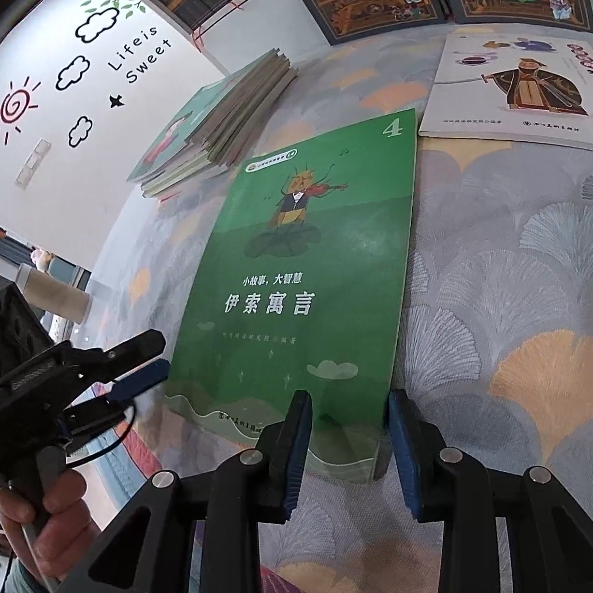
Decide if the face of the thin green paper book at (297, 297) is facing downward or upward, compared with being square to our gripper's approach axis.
up
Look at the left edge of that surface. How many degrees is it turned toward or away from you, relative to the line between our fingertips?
26° away
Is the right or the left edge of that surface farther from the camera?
left
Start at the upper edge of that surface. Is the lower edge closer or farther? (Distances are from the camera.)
closer
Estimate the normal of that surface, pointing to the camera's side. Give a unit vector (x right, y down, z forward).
(-0.57, -0.37, -0.73)
